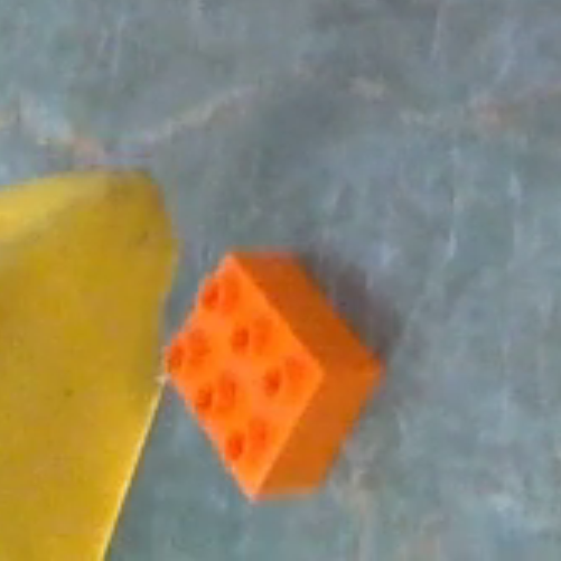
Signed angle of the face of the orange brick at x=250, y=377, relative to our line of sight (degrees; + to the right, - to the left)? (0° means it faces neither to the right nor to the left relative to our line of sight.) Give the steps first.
Normal (right, down, forward): x=-0.74, y=-0.05, z=-0.67
Result: -49

